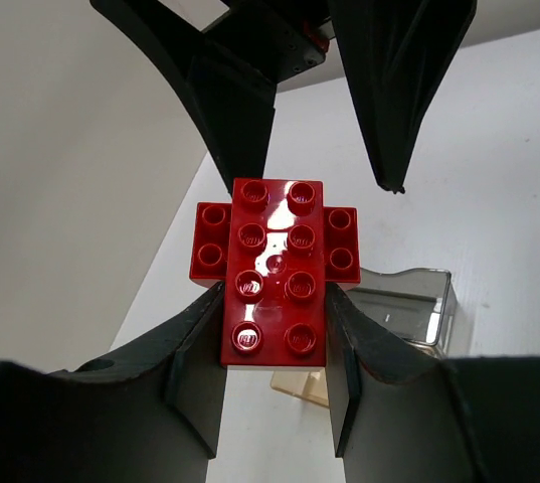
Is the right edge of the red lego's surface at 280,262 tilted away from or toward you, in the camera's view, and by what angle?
0 degrees
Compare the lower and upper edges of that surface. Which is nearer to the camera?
the lower edge
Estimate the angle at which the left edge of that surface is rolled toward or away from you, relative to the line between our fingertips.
1 degree toward me
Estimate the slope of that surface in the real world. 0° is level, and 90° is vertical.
30 degrees
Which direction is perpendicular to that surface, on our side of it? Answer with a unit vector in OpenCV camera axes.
[-0.03, -0.42, -0.91]
